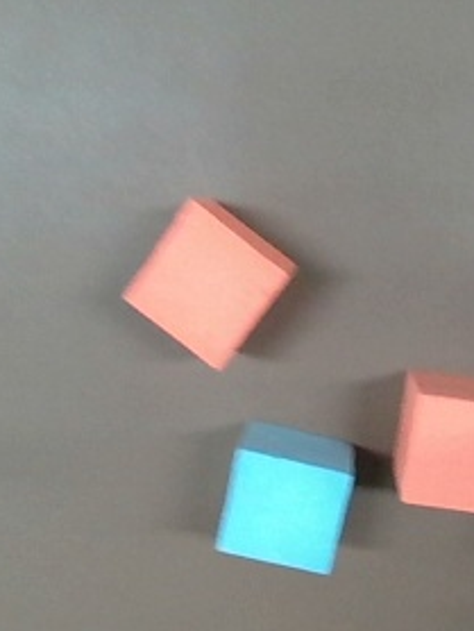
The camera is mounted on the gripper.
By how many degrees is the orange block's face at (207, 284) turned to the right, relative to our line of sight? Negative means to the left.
-10
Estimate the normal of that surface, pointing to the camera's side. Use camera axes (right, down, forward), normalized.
x=-0.14, y=0.15, z=-0.98
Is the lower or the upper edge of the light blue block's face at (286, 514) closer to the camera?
Upper.
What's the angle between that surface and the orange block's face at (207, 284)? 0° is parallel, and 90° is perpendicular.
3°.
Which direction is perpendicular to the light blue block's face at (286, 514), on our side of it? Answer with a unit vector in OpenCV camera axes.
x=-0.10, y=0.13, z=-0.99
